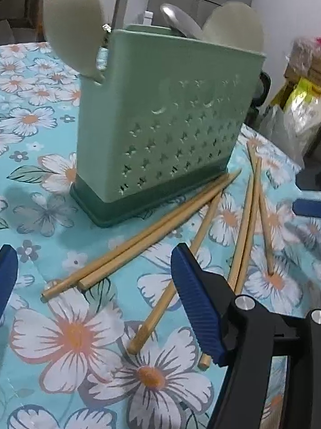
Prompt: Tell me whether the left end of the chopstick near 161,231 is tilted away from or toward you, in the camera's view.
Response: Toward me

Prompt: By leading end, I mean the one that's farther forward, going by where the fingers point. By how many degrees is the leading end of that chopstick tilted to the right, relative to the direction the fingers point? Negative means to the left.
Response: 51

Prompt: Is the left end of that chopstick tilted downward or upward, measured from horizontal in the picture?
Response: Downward

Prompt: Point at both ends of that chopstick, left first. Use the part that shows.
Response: 79,288 and 239,168

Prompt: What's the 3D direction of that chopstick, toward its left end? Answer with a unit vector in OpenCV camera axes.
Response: x=-0.61, y=0.41, z=-0.68

